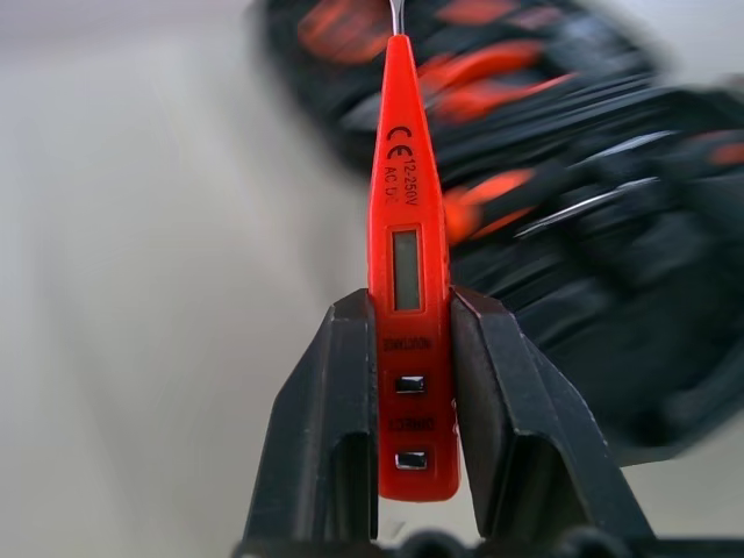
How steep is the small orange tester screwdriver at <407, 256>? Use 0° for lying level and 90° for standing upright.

14°

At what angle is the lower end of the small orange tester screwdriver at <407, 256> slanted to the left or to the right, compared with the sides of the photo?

3° to the right

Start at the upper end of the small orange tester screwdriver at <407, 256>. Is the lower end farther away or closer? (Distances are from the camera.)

Closer

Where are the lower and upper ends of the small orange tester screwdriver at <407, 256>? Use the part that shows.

<419, 500> and <394, 0>

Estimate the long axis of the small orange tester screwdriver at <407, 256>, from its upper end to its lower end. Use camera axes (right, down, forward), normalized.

(0.03, 0.96, -0.28)

